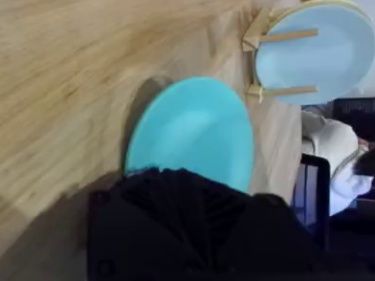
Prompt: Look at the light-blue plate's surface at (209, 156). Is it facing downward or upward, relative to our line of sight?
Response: Down.

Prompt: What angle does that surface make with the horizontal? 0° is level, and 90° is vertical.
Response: 28°.

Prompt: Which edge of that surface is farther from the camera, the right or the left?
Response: Right.

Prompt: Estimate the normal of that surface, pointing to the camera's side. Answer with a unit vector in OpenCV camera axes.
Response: x=0.66, y=0.14, z=-0.73

